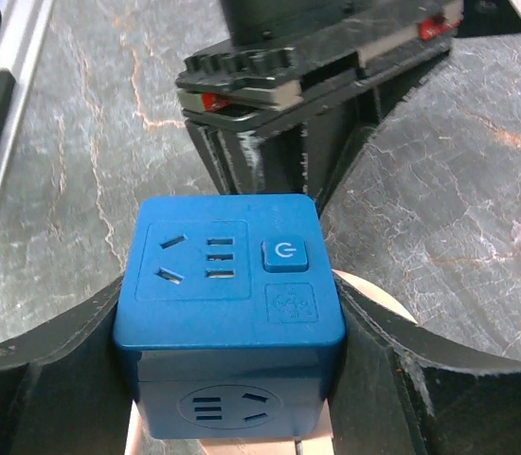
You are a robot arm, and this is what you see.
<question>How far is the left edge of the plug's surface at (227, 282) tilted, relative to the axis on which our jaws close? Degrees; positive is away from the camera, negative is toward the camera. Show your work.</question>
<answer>Normal (right, down, forward): [0.06, -0.64, -0.76]
Line between the fingertips: [1.00, 0.00, 0.06]
Result: -1</answer>
